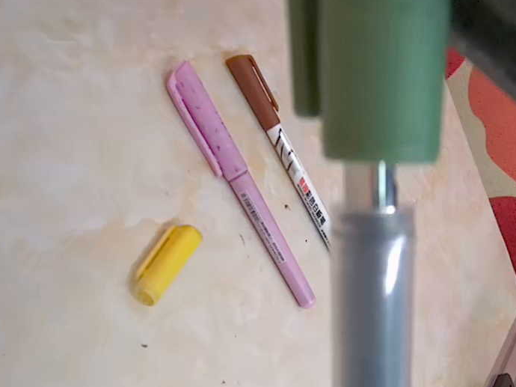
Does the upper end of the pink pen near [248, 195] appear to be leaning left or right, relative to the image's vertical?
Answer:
left
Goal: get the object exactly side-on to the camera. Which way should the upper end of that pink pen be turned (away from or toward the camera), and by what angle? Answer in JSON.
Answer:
{"turn": "away", "degrees": 7}
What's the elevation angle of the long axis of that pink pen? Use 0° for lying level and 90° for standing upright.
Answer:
3°
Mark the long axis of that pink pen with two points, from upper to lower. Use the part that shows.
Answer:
[173, 67] and [312, 306]
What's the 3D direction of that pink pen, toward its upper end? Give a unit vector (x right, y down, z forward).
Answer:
x=-0.51, y=-0.85, z=-0.12
